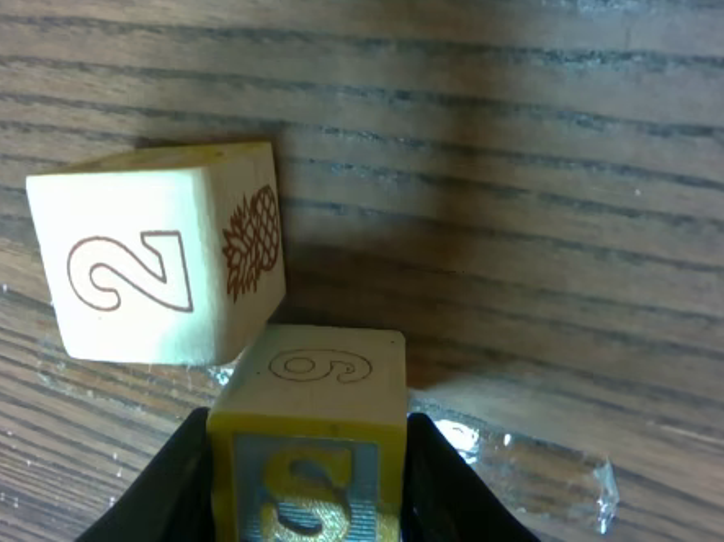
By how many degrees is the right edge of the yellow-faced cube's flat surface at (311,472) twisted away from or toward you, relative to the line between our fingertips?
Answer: 6° toward me.
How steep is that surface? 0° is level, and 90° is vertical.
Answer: 10°.
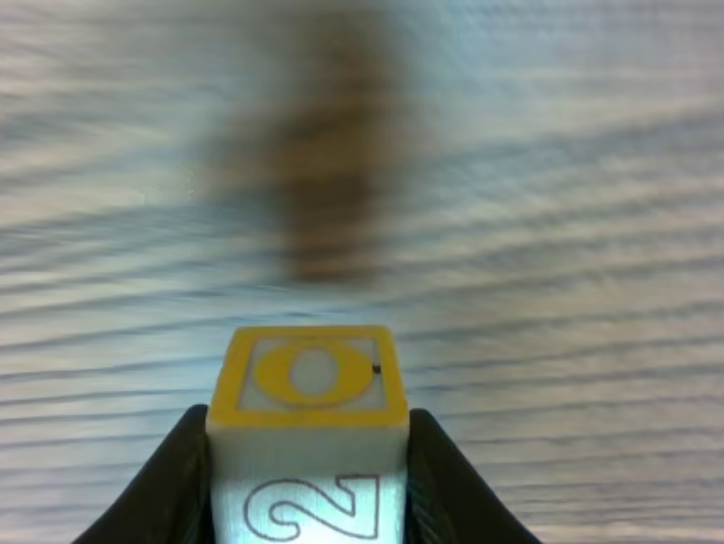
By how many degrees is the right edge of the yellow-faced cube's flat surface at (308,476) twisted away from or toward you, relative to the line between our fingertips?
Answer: 2° away from me.
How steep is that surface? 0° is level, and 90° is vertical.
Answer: 7°.
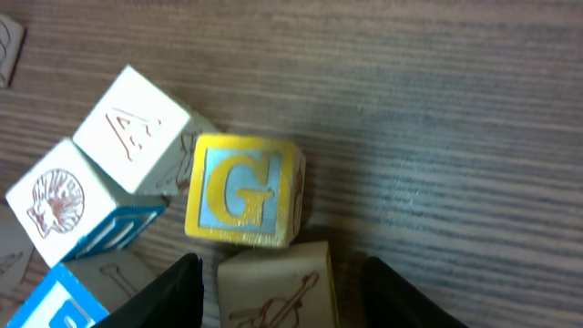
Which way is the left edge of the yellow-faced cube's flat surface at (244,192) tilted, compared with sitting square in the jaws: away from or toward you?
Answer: Away from me.
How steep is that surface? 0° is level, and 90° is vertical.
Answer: 1°.
